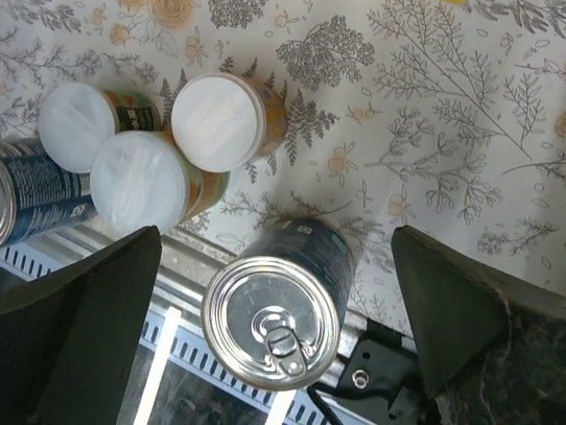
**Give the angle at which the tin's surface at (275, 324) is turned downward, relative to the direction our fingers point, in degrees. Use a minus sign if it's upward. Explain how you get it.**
Normal (right, down, forward): [-0.24, 0.20, -0.95]
Fingers: [0.00, -0.82, 0.58]
Result: -43

